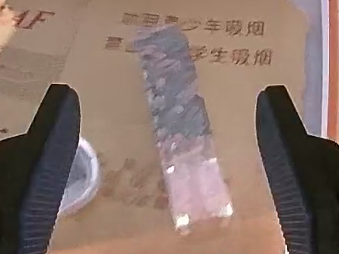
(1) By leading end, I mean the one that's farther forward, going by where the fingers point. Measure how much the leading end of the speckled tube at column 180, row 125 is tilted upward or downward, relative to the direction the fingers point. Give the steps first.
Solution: Ends: upper column 155, row 24; lower column 206, row 224
Axis, lower to upper (right, down, forward): [-0.22, -0.92, 0.31]
Fingers: [0.00, -0.55, 0.84]
Result: up by 38 degrees
